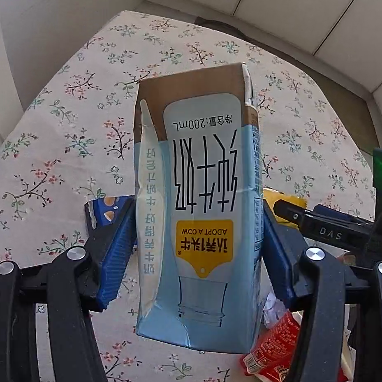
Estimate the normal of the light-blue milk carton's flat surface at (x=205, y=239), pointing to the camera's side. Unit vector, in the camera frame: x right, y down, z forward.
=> [-0.39, -0.08, -0.92]
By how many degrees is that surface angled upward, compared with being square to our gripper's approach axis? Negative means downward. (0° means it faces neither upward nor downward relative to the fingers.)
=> 31
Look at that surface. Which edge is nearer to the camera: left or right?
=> The right edge
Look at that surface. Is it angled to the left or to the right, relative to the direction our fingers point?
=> To the left
